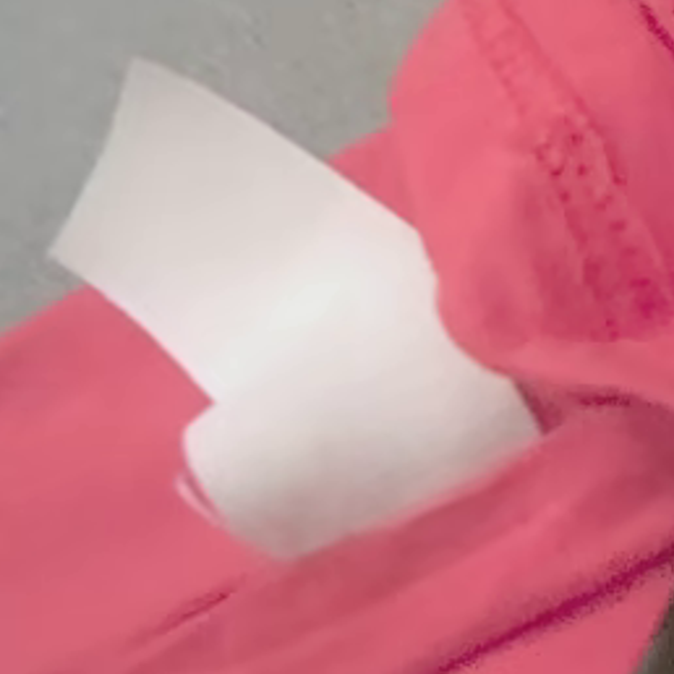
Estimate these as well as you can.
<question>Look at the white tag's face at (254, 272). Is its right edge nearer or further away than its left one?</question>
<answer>Nearer</answer>
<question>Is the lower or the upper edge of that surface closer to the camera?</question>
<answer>Lower</answer>
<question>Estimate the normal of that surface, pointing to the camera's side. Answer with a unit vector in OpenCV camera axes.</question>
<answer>(-0.41, -0.38, -0.83)</answer>
